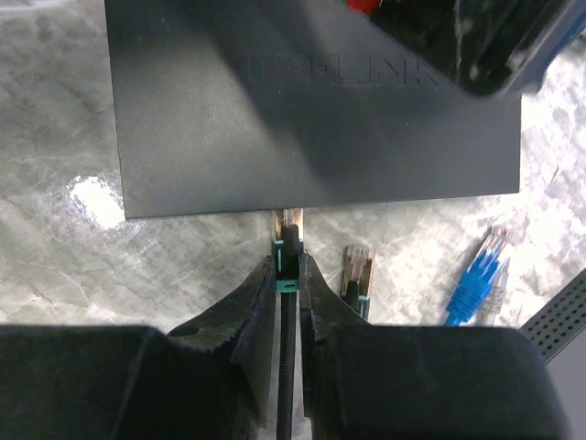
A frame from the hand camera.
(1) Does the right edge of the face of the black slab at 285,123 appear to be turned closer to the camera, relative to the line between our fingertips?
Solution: No.
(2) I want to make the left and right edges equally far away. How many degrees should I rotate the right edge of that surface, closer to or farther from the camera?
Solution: Turn it closer to the camera by 9°.
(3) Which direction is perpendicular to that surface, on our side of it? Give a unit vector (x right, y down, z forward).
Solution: [0.18, 0.17, -0.97]
